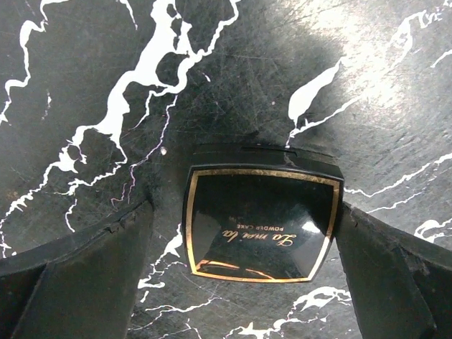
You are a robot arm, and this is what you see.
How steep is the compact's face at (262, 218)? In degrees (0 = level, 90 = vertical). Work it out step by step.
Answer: Normal (right, down, forward): (-0.04, 0.48, -0.88)
Up: (-0.05, 0.51, -0.86)
Result: 2 degrees
